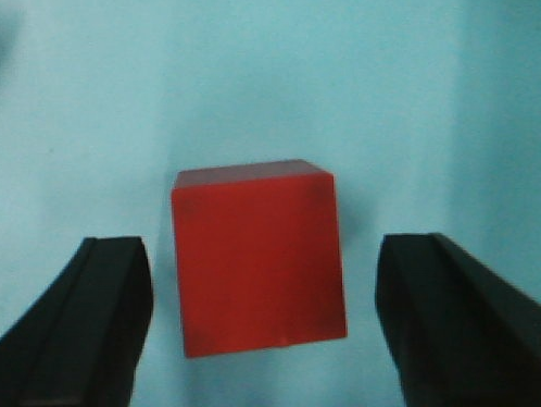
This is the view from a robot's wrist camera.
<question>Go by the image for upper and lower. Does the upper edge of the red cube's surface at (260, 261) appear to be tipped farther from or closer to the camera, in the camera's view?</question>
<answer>Closer</answer>
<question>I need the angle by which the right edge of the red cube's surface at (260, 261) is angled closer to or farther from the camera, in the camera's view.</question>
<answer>Farther by 6°</answer>
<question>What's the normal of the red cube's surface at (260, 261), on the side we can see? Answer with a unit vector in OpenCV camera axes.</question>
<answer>x=0.13, y=0.12, z=-0.99</answer>
